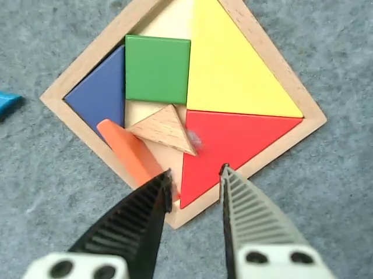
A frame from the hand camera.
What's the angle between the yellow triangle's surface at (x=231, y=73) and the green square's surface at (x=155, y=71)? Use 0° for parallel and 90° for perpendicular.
1 degree

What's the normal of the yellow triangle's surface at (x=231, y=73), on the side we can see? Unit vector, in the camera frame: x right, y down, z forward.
x=-0.01, y=0.31, z=-0.95

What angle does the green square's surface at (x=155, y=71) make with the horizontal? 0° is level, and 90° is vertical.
0 degrees

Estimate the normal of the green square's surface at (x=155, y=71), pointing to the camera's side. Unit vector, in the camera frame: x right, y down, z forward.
x=-0.03, y=0.32, z=-0.95

